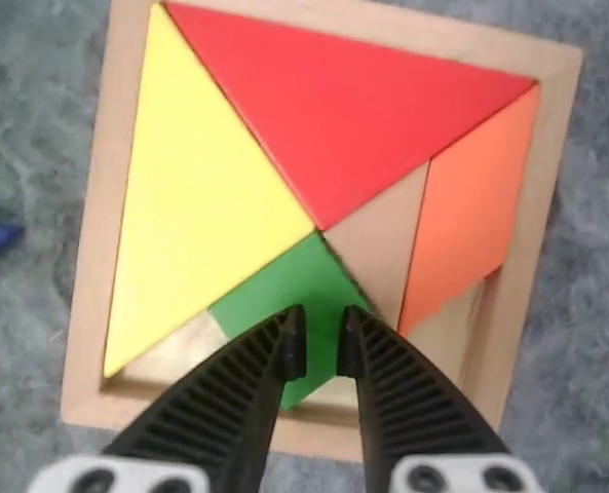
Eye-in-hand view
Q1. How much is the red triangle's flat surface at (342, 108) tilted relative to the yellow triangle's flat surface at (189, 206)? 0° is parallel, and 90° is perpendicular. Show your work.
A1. Normal (right, down, forward): [-0.01, 0.10, -1.00]
Other normal: [0.00, 0.09, -1.00]
Result: 0°

